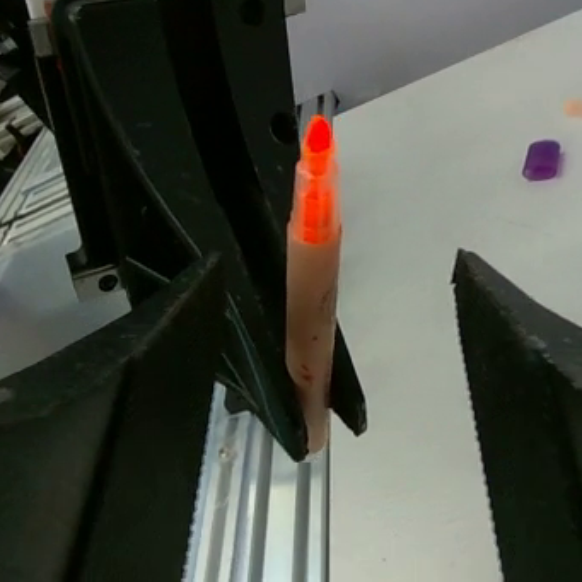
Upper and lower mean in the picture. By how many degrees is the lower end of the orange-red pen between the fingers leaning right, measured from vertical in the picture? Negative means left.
-2

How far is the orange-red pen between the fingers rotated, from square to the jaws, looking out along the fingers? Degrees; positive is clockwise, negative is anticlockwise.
4

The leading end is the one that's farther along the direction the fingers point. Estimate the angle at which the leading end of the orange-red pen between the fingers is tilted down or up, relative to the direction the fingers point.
73 deg up

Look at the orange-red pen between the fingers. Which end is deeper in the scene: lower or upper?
lower

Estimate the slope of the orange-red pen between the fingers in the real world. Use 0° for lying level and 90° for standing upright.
59 deg

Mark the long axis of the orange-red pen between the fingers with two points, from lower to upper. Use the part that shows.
(x=306, y=454) and (x=321, y=116)

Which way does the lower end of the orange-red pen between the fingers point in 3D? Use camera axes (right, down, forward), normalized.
[-0.01, 0.73, 0.68]

